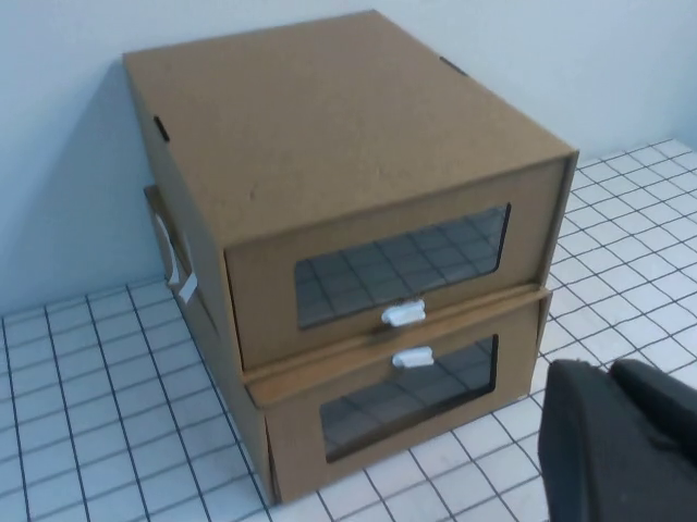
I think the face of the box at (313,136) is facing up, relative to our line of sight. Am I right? yes
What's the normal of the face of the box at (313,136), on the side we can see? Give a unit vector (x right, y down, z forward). x=0.00, y=-0.76, z=-0.64
